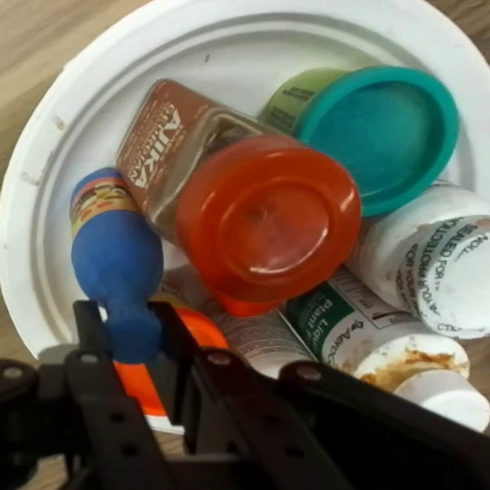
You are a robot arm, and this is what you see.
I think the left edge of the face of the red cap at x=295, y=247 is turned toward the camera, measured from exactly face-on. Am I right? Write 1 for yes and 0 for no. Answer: 1
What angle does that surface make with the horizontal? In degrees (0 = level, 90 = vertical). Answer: 3 degrees
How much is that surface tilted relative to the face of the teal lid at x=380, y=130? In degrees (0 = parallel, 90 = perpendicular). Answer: 2 degrees
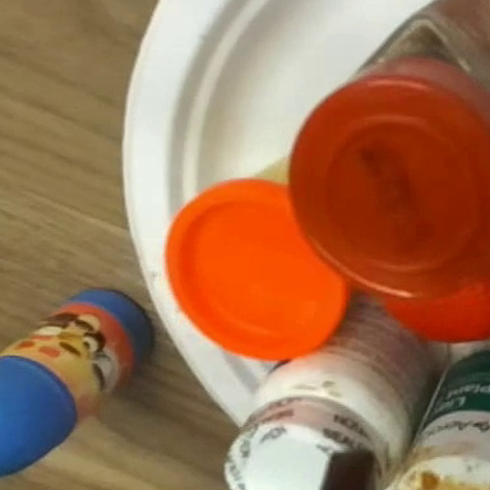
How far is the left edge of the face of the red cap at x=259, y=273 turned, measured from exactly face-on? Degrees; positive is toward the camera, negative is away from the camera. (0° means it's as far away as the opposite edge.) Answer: -28
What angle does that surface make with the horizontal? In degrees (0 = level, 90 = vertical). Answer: 3 degrees
